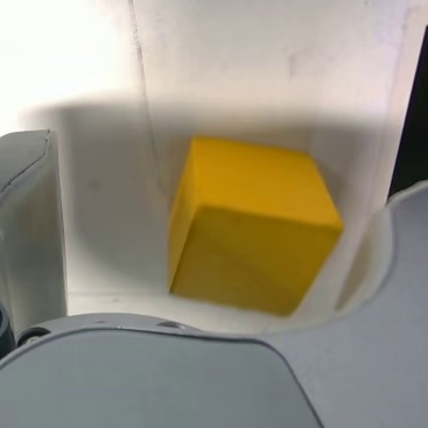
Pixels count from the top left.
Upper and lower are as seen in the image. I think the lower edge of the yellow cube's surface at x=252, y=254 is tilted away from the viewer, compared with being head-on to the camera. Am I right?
yes
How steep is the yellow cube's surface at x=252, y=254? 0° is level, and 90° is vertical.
3 deg
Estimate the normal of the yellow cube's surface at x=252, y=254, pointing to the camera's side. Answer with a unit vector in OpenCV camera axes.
[0.07, 0.59, -0.80]
